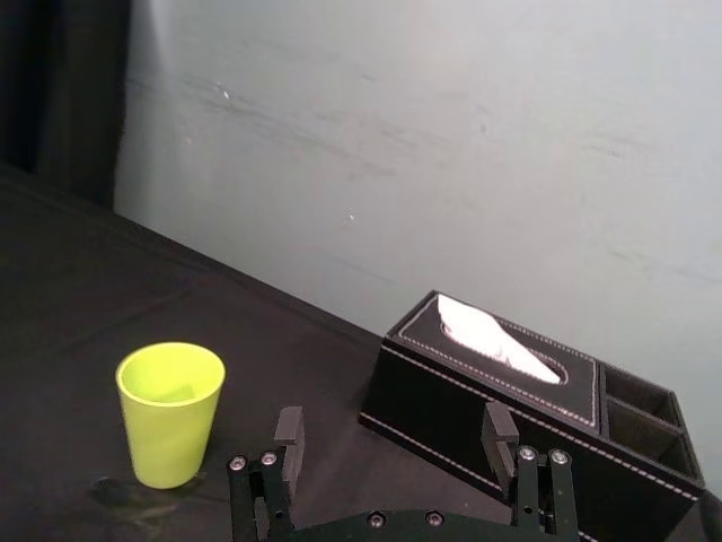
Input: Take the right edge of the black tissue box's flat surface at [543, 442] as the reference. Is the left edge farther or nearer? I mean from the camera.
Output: farther
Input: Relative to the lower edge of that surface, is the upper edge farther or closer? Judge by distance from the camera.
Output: closer
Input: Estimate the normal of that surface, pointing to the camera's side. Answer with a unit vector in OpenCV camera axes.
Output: x=-0.45, y=0.28, z=-0.85
